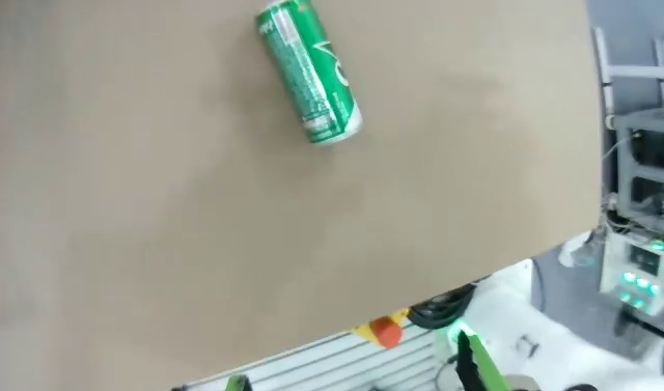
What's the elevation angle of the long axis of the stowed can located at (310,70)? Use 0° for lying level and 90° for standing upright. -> 2 degrees
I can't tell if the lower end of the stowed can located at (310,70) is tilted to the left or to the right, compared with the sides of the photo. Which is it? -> right
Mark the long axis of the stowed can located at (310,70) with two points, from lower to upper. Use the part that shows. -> (339,140) and (279,0)
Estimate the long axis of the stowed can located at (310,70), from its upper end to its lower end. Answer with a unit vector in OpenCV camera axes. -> (0.38, 0.90, 0.23)
